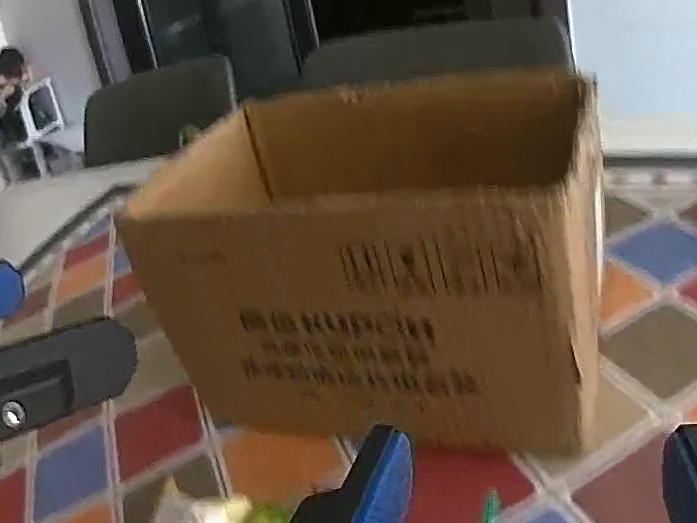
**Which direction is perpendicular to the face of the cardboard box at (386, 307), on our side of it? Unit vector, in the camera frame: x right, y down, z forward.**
x=-0.38, y=0.58, z=-0.72

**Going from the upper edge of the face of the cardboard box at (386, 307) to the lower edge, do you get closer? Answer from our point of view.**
No

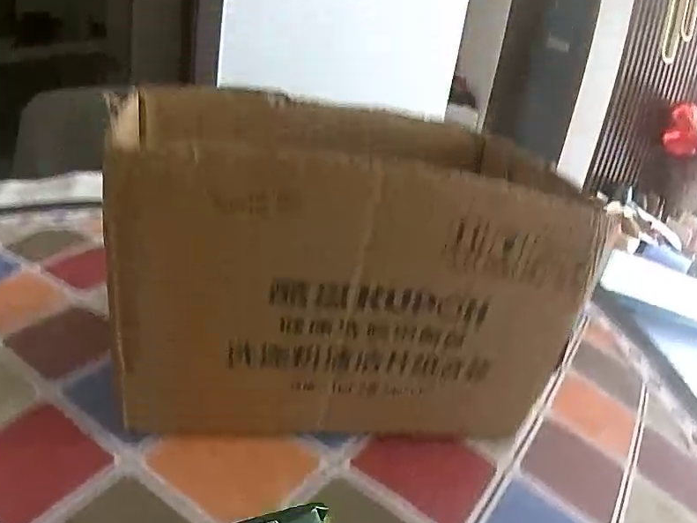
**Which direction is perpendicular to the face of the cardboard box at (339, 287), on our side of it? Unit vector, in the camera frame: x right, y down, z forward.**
x=0.22, y=0.47, z=-0.86

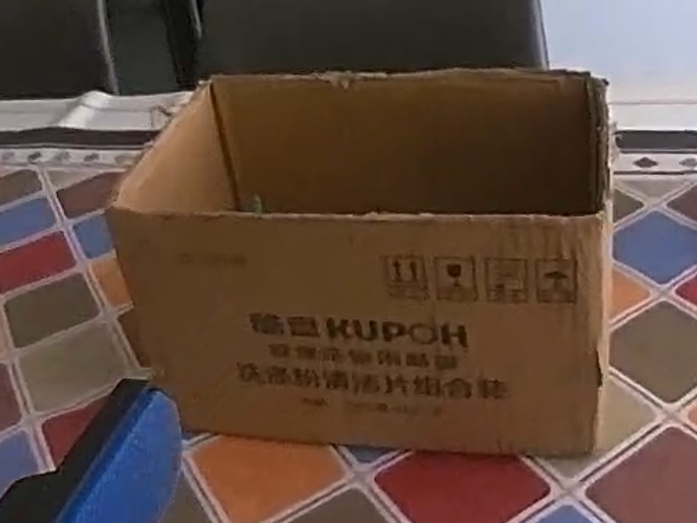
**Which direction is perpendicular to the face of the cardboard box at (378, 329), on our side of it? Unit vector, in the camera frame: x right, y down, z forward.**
x=-0.24, y=0.61, z=-0.76

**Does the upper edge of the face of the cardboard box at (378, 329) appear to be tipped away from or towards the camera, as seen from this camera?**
Towards

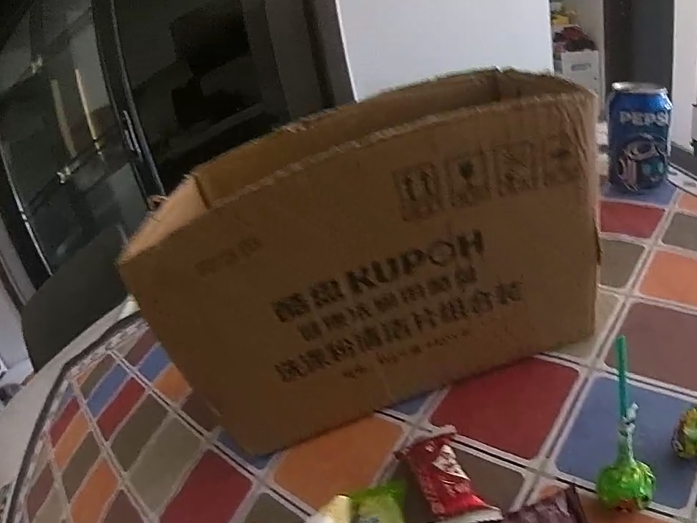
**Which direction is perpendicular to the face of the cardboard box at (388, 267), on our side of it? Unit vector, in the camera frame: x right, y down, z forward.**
x=0.03, y=0.47, z=-0.88

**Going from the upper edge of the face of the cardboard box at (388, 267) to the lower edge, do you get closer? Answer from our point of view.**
No

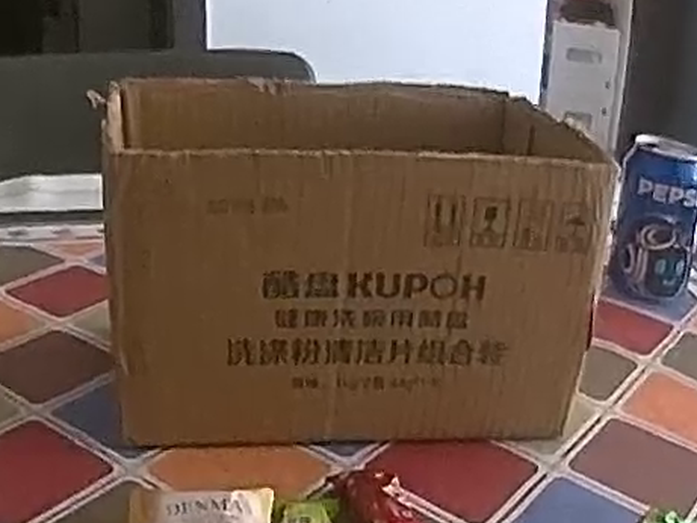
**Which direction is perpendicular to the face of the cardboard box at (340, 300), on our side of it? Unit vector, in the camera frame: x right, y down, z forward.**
x=0.17, y=0.41, z=-0.90

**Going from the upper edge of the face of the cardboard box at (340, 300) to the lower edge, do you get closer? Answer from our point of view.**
No

